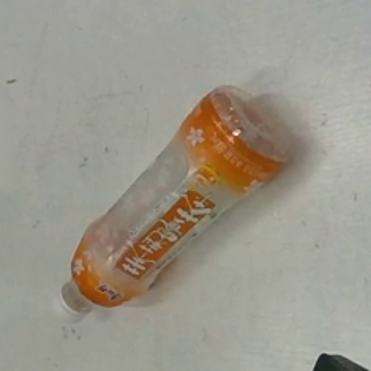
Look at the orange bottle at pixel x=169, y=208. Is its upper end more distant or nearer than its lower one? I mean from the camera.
Nearer.
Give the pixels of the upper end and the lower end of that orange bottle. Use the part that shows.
x=271, y=102 and x=71, y=308
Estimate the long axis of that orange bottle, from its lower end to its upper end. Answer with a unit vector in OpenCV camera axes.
[0.63, -0.65, -0.42]
